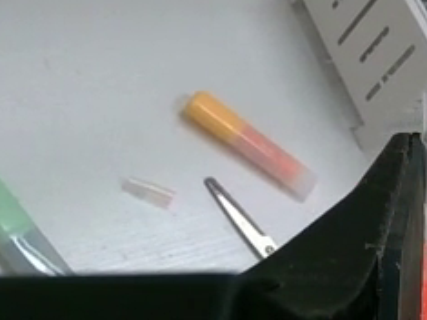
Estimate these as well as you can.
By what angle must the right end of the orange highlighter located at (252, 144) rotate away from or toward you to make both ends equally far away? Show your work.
Ends: right (311, 190); left (191, 98)
Axis, left to right (right, down, forward): x=0.78, y=0.62, z=0.04
Result: turn it toward me by 4°
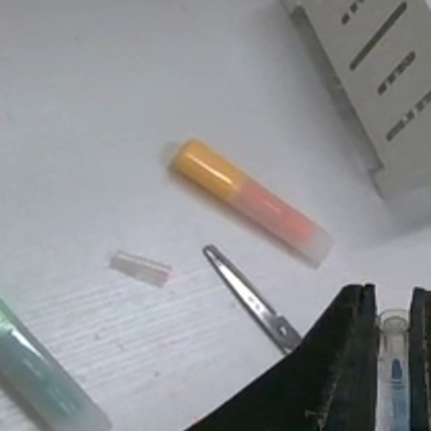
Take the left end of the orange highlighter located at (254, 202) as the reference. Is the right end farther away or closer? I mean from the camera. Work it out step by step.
Ends: right (327, 253); left (180, 149)
Axis, left to right (right, down, forward): x=0.81, y=0.57, z=0.12
Result: farther away
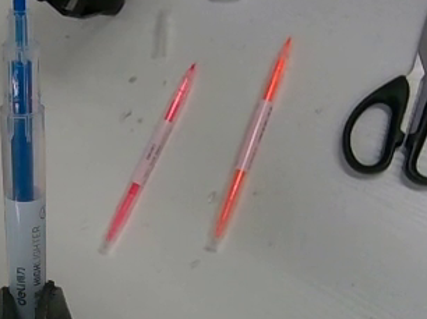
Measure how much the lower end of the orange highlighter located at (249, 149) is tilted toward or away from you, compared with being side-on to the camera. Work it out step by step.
Ends: lower (212, 250); upper (290, 38)
Axis, upper to lower (right, down, forward): x=-0.32, y=0.93, z=-0.19
Result: toward me by 13°
